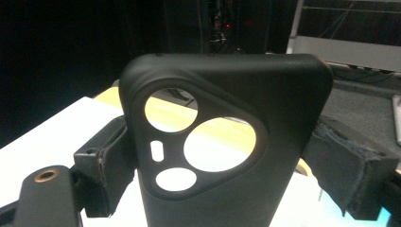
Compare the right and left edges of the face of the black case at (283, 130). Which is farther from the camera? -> the right edge
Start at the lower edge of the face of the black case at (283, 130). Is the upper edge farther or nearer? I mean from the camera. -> nearer
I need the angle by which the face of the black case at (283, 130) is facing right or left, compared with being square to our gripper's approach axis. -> right by 4 degrees
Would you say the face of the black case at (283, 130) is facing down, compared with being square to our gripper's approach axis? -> yes
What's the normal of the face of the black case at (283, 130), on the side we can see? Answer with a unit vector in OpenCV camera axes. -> x=0.08, y=0.45, z=-0.89
